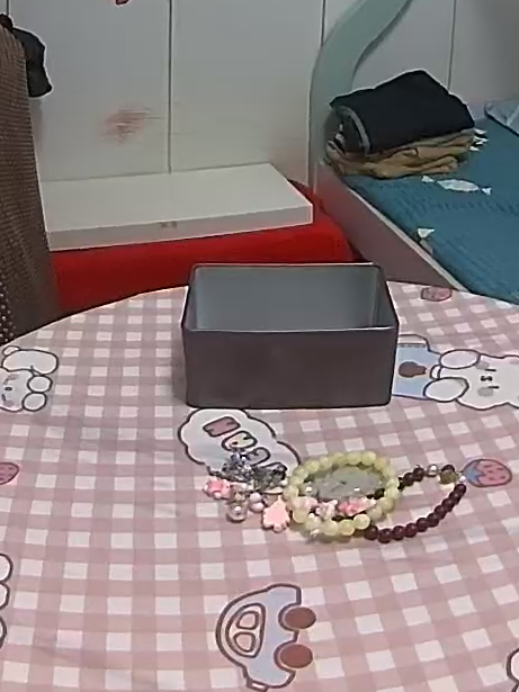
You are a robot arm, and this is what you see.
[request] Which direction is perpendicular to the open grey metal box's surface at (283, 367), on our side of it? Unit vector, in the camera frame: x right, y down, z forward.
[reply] [-0.01, 0.56, -0.83]
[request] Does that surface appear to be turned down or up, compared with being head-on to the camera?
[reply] Down
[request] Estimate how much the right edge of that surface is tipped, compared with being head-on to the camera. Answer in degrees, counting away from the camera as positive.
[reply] 2
